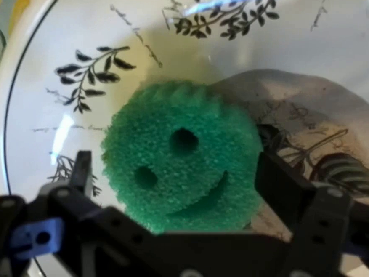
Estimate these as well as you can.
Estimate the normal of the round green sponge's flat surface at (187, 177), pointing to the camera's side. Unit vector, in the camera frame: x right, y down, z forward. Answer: [-0.17, 0.38, -0.91]
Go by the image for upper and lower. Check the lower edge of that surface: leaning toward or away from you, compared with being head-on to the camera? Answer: Away from me.
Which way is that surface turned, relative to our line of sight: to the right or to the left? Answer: To the left.
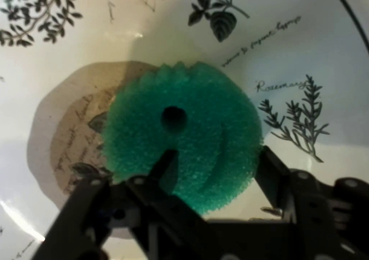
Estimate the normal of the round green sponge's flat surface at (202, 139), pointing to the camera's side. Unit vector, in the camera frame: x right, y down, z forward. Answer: [0.04, 0.14, -0.99]
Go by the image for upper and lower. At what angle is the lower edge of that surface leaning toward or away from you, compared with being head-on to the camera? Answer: 10 degrees away from me.
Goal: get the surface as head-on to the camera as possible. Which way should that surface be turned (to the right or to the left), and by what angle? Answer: Turn it 6 degrees to the left.
